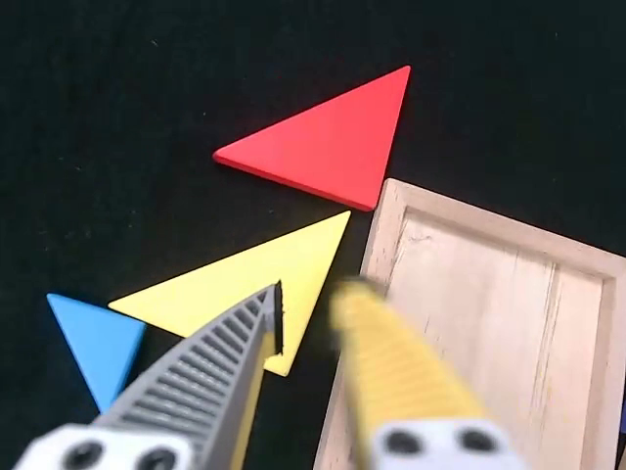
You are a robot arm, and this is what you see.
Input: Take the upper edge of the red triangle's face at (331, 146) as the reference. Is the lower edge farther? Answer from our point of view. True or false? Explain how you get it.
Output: Normal (right, down, forward): (0.19, -0.14, -0.97)
Result: false
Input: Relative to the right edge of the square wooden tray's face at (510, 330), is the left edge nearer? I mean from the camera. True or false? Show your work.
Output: Normal (right, down, forward): (0.19, -0.16, -0.97)
Result: true
